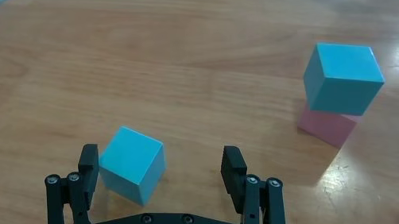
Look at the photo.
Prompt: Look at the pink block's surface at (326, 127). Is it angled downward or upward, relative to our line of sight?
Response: Downward

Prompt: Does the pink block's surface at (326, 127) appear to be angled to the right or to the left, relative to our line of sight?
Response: To the left

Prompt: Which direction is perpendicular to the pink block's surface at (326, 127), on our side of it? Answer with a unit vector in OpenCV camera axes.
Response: [-0.58, 0.63, -0.51]

